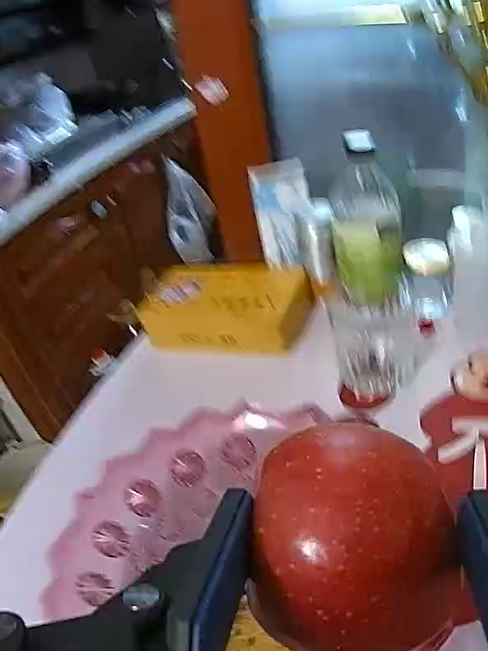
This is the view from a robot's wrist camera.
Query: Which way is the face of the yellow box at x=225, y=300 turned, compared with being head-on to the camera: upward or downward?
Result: upward
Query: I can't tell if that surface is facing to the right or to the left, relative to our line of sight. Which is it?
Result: to the left
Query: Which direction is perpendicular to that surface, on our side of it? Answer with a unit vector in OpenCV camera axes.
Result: (-0.23, -0.77, -0.59)
